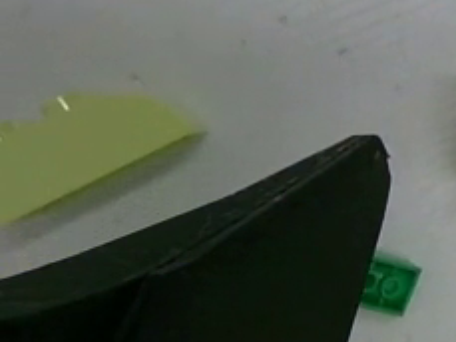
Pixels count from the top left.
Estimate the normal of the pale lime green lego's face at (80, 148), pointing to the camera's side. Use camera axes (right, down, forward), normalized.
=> x=-0.09, y=0.06, z=-0.99
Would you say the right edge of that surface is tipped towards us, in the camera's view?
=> Yep
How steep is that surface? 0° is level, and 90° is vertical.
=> 1°
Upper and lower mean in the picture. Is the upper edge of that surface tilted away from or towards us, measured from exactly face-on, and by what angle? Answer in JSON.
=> {"direction": "towards", "degrees": 2}
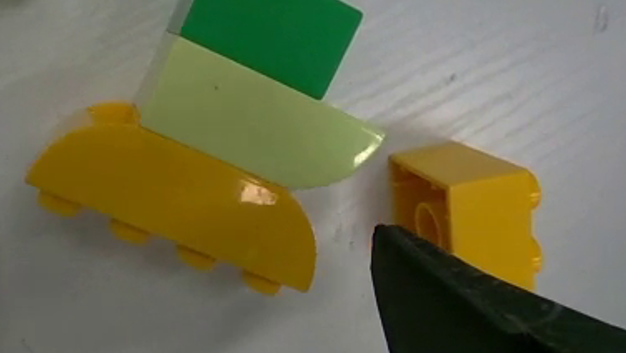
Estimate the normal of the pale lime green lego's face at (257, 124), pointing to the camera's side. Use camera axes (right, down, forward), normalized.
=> x=0.29, y=0.24, z=-0.93
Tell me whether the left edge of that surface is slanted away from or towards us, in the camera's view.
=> Towards
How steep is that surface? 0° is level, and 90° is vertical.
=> 0°
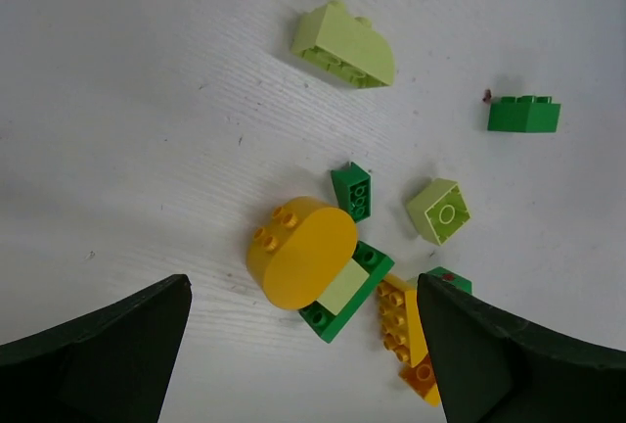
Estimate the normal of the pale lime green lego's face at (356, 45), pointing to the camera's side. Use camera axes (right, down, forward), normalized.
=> x=0.41, y=0.24, z=-0.88
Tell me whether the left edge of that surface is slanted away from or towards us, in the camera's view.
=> Towards
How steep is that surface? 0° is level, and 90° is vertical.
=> 1°
